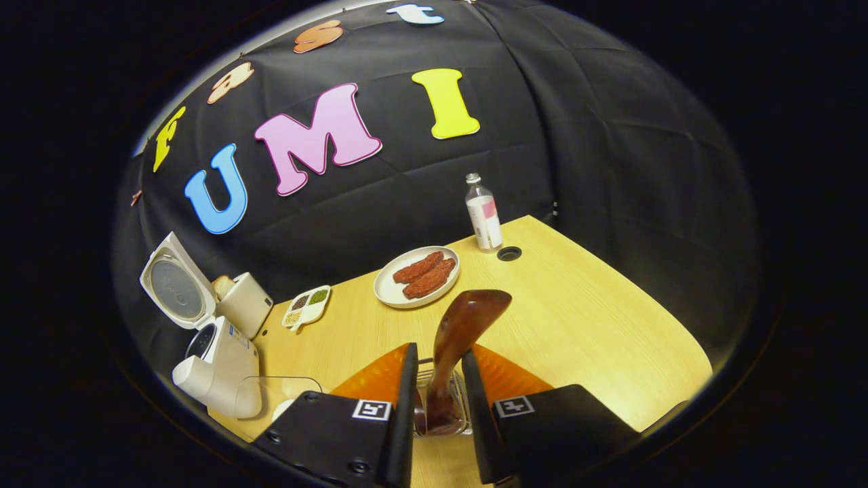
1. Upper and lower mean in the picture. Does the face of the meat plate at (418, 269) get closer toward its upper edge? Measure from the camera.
no
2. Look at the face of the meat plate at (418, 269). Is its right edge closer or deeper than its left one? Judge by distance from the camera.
closer
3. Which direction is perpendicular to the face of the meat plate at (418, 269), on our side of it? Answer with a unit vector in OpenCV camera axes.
[-0.40, -0.79, -0.46]
